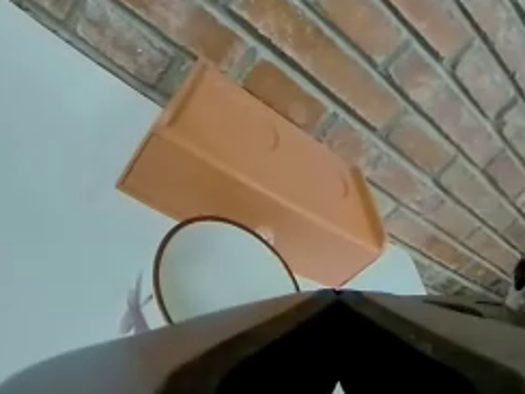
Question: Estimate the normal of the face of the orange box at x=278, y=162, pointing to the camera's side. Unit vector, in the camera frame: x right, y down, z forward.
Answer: [0.59, -0.57, -0.57]

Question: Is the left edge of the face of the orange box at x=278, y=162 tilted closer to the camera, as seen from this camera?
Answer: yes

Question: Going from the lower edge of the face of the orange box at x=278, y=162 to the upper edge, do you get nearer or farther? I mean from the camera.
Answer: farther

